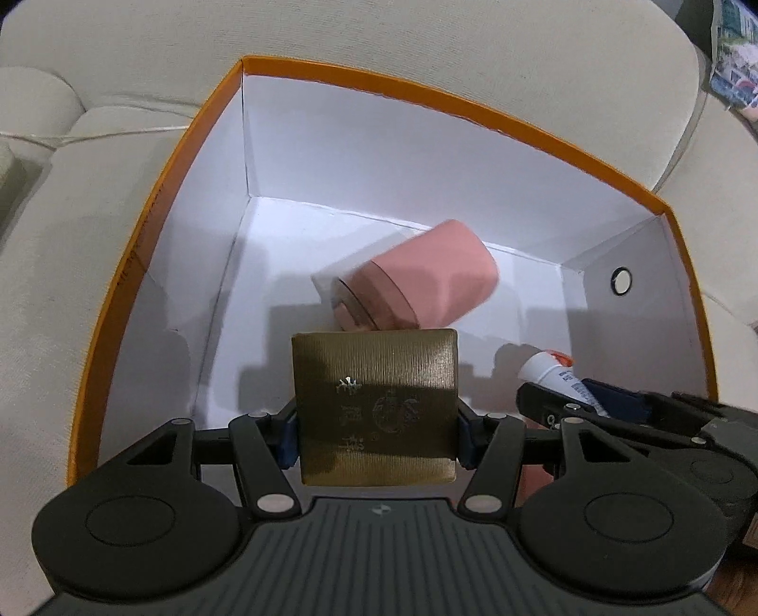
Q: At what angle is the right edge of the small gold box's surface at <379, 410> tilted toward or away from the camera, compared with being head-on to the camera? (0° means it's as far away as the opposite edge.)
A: 1 degree away
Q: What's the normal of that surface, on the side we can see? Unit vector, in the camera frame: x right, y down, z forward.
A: (0.02, -0.17, -0.99)
